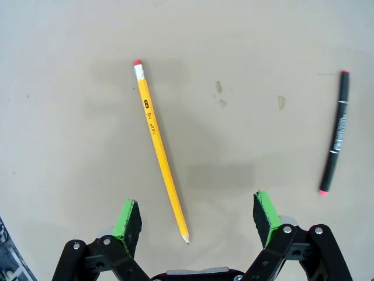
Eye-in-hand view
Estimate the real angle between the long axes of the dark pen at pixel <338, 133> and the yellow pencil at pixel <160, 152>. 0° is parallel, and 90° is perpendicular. 21 degrees.
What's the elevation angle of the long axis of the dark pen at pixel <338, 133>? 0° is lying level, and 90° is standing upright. 0 degrees.
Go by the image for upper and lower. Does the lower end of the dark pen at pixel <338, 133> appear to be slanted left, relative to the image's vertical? Yes.
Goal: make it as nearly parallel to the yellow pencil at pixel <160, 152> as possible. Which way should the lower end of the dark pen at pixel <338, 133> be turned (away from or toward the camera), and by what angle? Turn it away from the camera by 14 degrees.
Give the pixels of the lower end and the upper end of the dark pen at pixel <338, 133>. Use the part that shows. <322, 195> and <345, 69>
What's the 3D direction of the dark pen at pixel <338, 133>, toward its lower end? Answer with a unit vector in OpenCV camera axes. [-0.12, 0.97, 0.19]
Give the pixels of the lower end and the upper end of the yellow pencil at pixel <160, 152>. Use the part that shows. <187, 243> and <136, 60>
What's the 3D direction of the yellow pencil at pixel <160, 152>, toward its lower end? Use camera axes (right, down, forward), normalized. [0.23, 0.95, 0.20]
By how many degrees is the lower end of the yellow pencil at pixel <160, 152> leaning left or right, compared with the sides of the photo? Right by 16 degrees.
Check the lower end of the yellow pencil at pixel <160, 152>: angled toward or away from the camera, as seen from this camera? Away from the camera.
